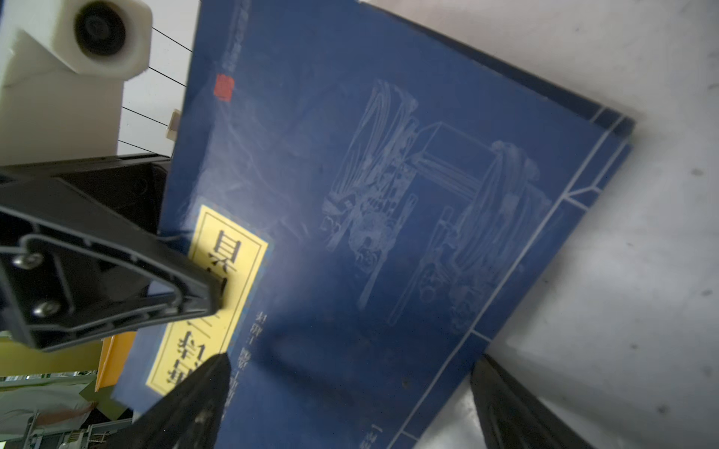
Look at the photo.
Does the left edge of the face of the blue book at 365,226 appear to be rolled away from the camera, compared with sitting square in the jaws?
Yes
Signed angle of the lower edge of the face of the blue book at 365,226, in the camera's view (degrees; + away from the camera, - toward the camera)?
12
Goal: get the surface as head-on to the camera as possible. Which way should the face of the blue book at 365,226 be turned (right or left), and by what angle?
Turn it right by 8 degrees
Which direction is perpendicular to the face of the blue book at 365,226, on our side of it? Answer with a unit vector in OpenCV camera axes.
[-0.15, 0.21, -0.97]
